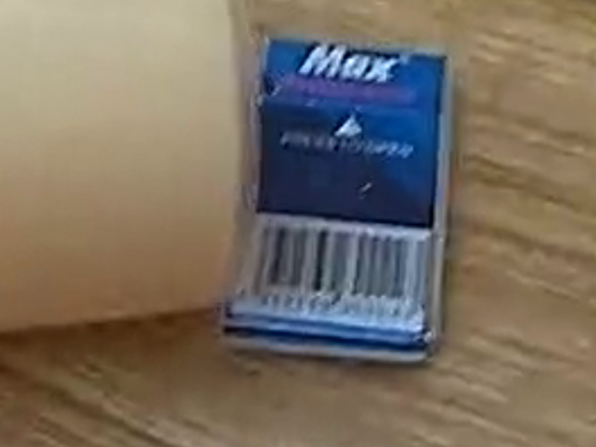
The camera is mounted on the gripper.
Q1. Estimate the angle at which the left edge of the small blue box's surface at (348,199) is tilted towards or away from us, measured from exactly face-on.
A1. 4° towards.

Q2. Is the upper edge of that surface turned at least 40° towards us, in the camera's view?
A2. No.

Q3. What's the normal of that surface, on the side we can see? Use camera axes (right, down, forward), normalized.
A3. x=0.03, y=-0.49, z=-0.87

